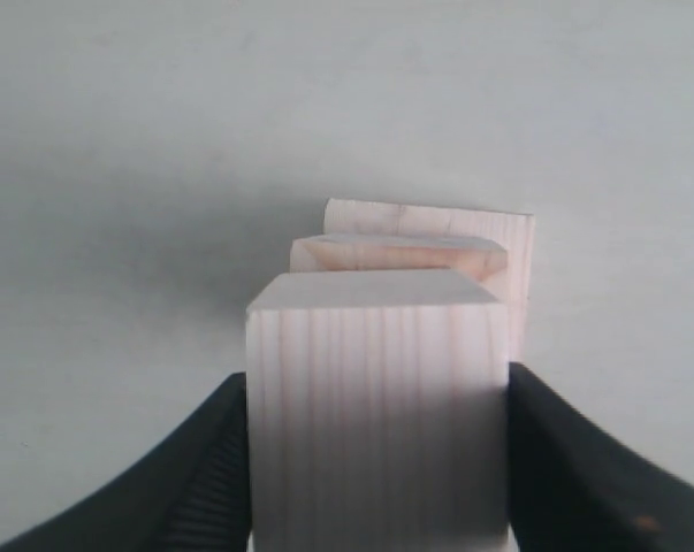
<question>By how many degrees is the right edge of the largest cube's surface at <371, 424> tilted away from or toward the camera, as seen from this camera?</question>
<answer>away by 4°</answer>
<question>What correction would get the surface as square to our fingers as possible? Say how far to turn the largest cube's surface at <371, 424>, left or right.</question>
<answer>turn it left by 2°</answer>
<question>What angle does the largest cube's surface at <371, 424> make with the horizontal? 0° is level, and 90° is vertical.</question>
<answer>15°</answer>
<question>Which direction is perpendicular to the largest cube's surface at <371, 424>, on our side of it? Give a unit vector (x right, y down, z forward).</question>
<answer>x=0.02, y=0.00, z=-1.00</answer>
